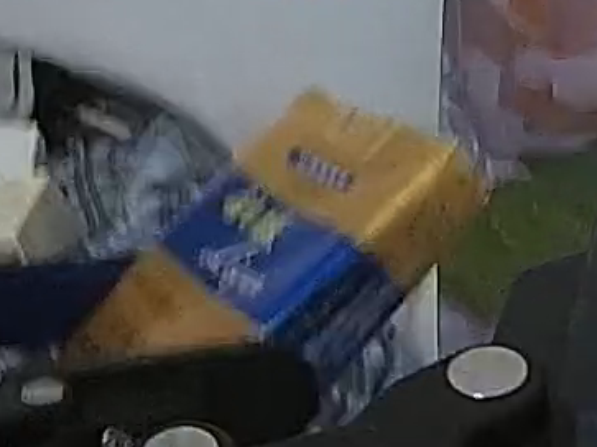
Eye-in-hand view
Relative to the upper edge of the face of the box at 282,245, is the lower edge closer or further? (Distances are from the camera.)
closer
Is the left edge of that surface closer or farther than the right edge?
farther
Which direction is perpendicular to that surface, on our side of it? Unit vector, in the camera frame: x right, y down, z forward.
x=-0.55, y=-0.59, z=-0.59
